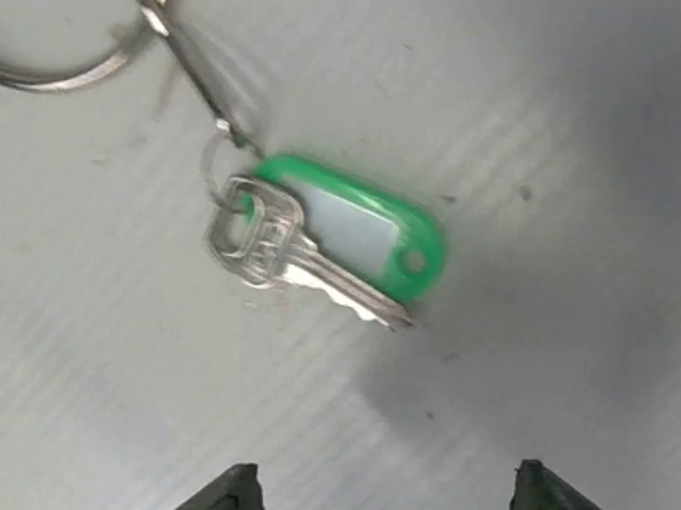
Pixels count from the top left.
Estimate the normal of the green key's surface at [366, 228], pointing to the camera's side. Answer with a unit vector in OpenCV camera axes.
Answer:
[-0.35, 0.20, -0.92]
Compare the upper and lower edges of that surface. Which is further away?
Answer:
The lower edge.
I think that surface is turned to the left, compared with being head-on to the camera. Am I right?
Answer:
Yes.
